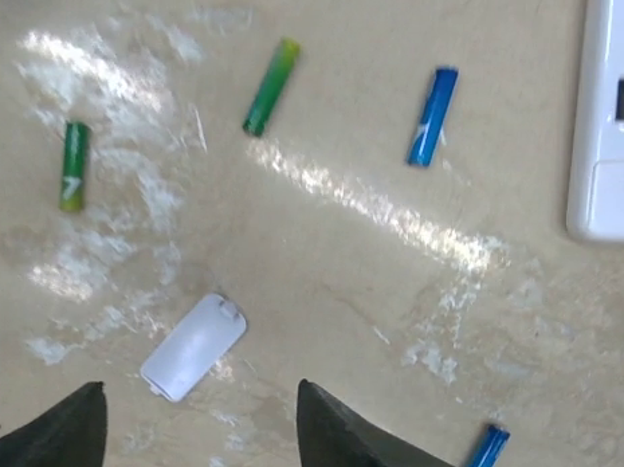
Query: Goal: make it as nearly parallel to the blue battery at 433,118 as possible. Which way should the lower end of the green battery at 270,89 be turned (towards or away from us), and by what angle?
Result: Turn it 1 degree towards us.
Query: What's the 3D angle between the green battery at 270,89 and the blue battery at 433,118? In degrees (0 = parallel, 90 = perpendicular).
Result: 12 degrees.
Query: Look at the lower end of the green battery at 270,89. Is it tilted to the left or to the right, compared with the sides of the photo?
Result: To the left.
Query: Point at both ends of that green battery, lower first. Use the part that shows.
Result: 249,134 and 293,40
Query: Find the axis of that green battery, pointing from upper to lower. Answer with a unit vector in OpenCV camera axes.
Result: x=-0.45, y=0.89, z=-0.02
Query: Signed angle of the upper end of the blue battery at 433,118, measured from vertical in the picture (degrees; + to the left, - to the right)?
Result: -17
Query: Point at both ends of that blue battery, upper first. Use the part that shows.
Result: 449,67 and 418,166
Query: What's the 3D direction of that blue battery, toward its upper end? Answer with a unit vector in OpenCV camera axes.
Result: x=0.26, y=-0.97, z=0.01
